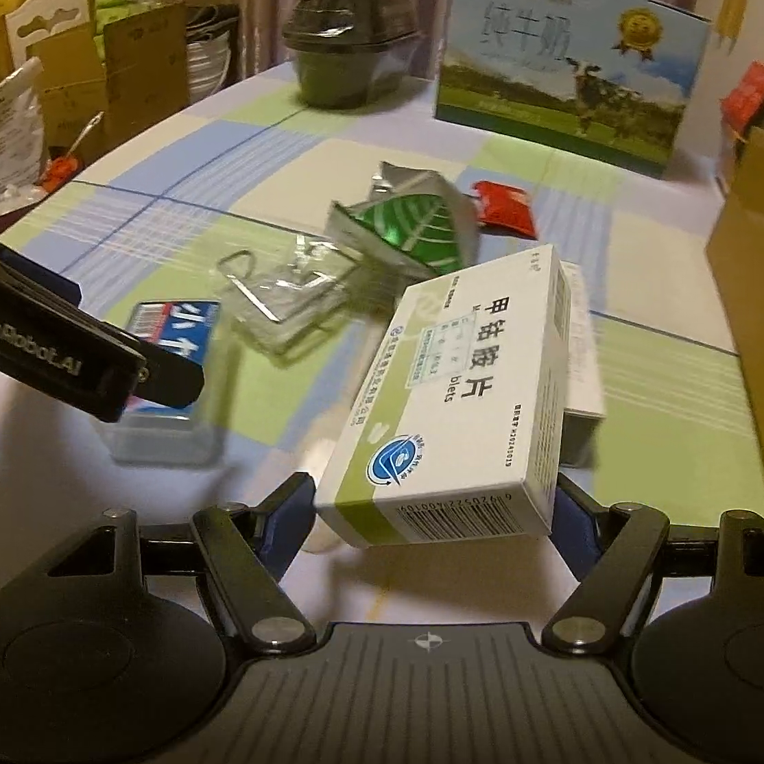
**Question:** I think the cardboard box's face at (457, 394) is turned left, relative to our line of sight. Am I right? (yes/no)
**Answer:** Yes.

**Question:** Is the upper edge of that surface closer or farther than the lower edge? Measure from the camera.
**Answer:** Farther.

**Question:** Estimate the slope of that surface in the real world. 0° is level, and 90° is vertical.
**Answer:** 32 deg.

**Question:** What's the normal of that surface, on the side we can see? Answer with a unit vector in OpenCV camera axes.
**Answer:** x=-0.48, y=-0.65, z=-0.59

